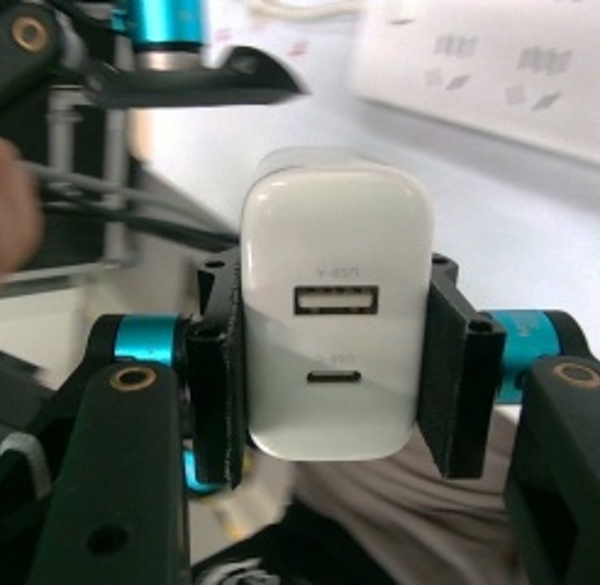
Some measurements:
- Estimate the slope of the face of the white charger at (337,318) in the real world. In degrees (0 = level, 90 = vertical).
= 52 degrees.
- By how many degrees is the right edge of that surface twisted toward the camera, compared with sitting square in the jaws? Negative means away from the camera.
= 1
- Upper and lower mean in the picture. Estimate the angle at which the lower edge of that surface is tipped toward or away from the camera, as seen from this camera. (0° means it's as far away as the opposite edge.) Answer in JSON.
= {"direction": "away", "degrees": 21}
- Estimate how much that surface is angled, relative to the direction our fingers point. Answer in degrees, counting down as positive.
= 0
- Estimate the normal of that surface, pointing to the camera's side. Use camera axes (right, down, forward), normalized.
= x=0.04, y=0.32, z=-0.95
